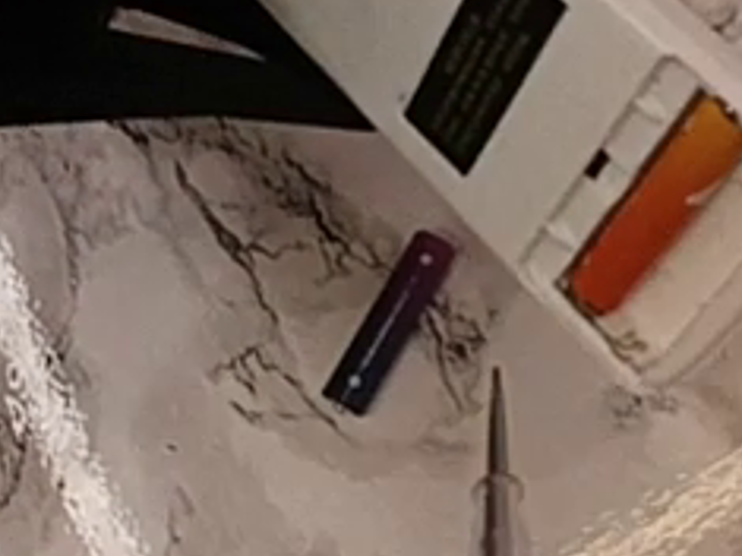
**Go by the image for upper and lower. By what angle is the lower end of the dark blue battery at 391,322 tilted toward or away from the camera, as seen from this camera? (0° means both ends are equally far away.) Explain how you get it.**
Ends: lower 342,407; upper 441,237
Axis, upper to lower (right, down, forward): x=-0.50, y=0.85, z=-0.17
Result: 9 degrees toward the camera.

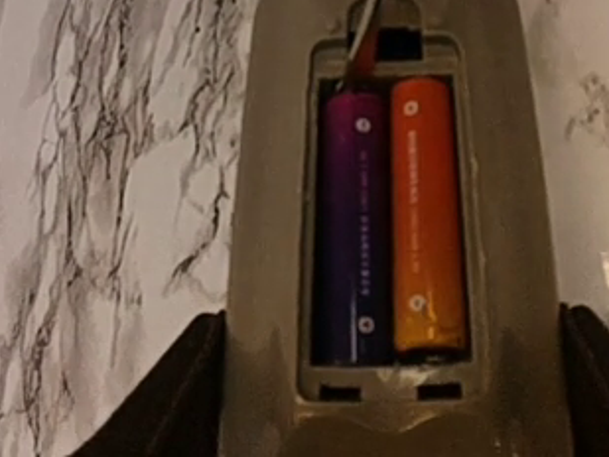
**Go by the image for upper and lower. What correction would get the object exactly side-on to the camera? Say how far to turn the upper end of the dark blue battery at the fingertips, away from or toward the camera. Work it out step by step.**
Ends: upper 357,91; lower 351,365
Axis, lower to upper (right, down, forward): x=0.06, y=-0.96, z=0.28
Result: Turn it 17 degrees toward the camera.

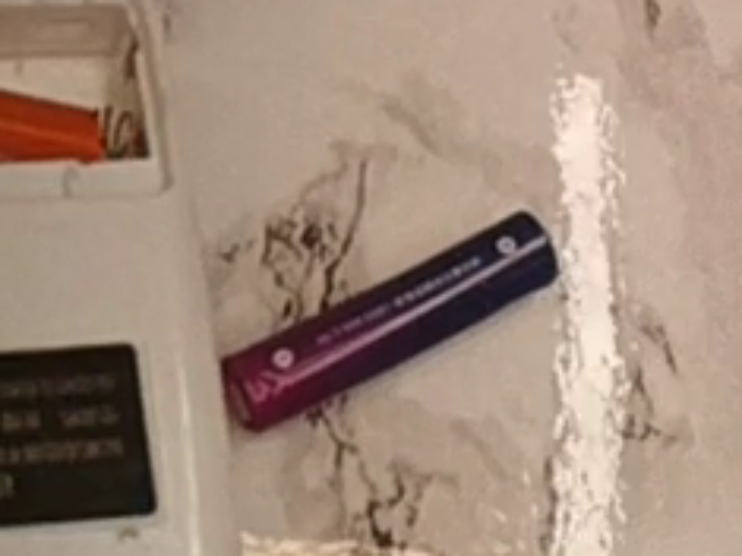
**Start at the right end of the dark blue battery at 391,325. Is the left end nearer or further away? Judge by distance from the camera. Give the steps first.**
Ends: left 226,403; right 552,241
Axis, right to left (right, down, forward): x=-0.87, y=0.40, z=-0.30
Result: Nearer.

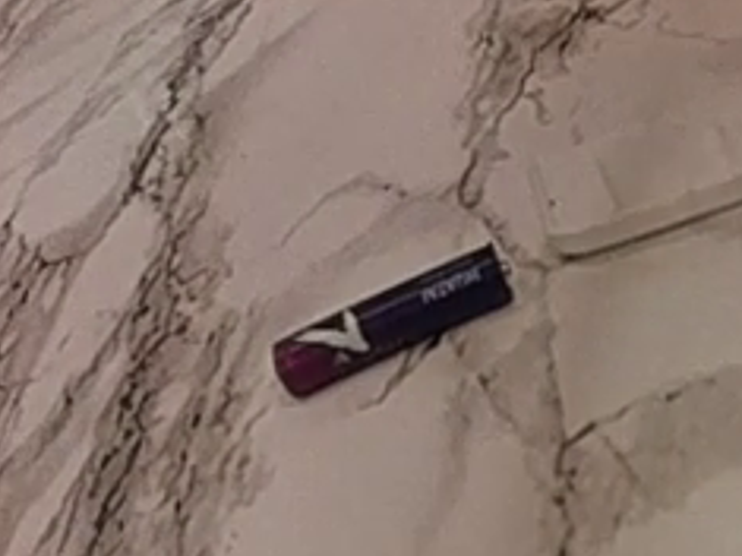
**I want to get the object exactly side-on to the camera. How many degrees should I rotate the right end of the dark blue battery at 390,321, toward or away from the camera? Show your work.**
Ends: right 503,269; left 278,377
Axis, left to right (right, down, forward): x=0.90, y=-0.40, z=-0.14
Result: Turn it 8 degrees away from the camera.

